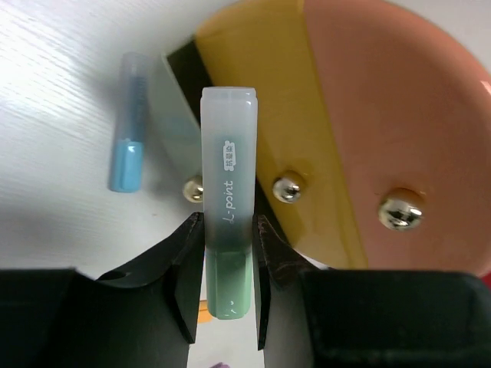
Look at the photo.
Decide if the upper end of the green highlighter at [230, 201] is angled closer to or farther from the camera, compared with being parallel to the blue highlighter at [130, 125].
closer
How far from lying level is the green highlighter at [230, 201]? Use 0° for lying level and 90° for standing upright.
8 degrees
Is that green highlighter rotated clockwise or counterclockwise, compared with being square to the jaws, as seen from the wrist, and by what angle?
CW by 1 degree
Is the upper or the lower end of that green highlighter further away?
lower
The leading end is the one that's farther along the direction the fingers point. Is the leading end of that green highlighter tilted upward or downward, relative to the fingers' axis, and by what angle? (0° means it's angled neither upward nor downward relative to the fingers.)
up by 63 degrees
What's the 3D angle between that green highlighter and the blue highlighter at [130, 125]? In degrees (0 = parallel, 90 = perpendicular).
21 degrees
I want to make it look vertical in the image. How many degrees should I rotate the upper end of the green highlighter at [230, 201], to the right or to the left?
0 degrees
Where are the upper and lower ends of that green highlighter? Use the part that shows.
[231, 87] and [229, 319]
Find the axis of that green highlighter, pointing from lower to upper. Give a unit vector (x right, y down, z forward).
[0.03, -0.92, -0.39]
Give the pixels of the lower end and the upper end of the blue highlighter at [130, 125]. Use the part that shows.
[125, 192] and [137, 53]
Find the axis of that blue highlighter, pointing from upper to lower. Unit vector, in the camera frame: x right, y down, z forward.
[-0.10, 0.99, 0.04]
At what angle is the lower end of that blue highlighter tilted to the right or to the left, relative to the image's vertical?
left by 5 degrees
